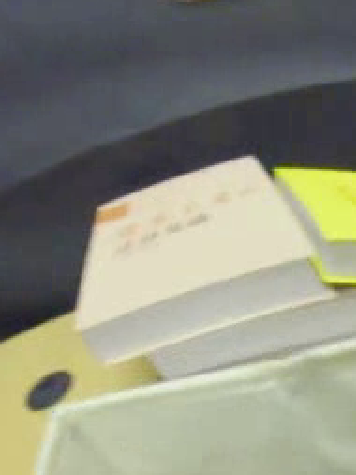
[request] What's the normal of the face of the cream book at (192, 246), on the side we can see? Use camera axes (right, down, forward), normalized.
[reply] [-0.43, -0.83, -0.37]
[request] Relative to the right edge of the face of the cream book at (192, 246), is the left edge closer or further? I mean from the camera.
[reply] Further
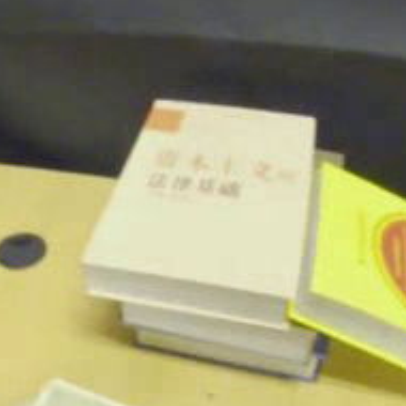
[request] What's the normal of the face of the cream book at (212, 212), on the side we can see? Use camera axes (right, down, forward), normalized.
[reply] [0.02, -0.79, -0.61]
